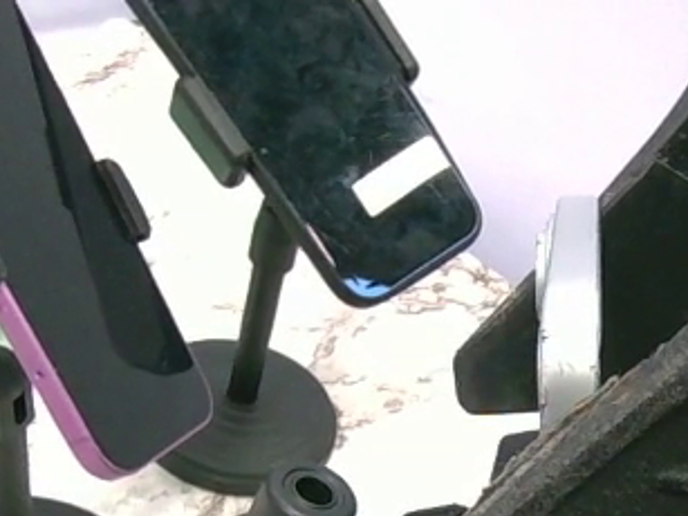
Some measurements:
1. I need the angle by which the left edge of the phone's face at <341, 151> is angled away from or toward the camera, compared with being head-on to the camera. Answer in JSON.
{"direction": "toward", "degrees": 17}
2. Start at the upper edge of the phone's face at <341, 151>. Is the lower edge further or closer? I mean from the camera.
Closer.
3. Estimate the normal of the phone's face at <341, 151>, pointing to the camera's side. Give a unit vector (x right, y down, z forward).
(0.28, -0.25, -0.93)
